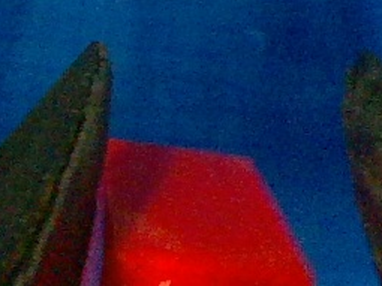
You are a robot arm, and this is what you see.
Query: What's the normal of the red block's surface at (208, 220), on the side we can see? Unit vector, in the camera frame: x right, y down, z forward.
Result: [0.02, -0.76, -0.65]
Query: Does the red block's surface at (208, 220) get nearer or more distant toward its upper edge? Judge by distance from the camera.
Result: more distant
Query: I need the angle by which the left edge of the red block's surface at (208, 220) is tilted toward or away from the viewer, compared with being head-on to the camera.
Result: toward the viewer by 3°
